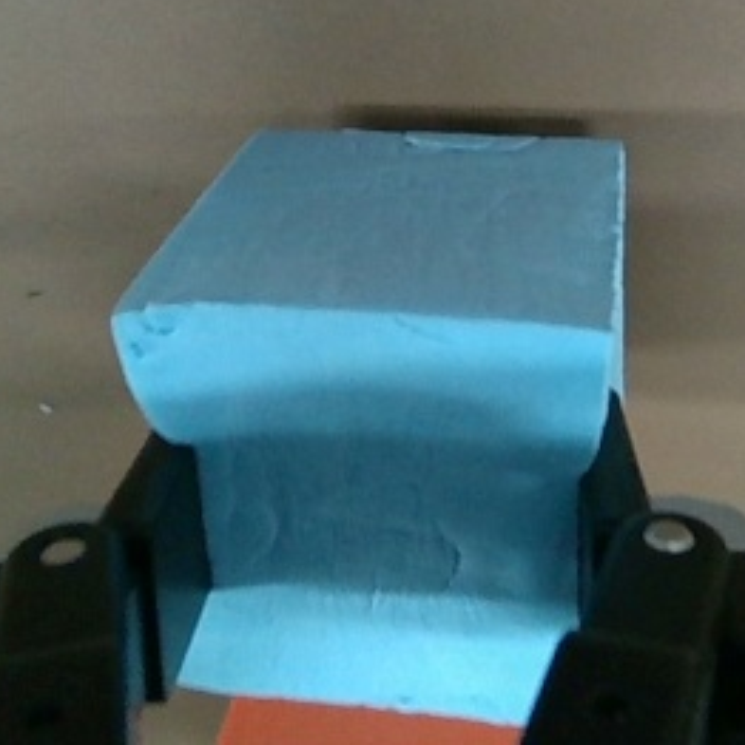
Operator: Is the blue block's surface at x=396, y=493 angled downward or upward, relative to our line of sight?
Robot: Downward.
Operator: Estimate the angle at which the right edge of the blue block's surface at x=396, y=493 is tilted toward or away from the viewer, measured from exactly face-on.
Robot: Toward the viewer by 12°.
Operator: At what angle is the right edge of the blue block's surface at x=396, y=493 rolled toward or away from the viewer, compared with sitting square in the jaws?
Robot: Toward the viewer by 7°.
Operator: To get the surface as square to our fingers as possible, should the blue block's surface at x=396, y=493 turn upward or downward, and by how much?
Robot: Turn it upward by 9°.
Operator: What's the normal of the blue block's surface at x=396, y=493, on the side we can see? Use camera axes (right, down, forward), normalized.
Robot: x=-0.18, y=0.51, z=-0.84
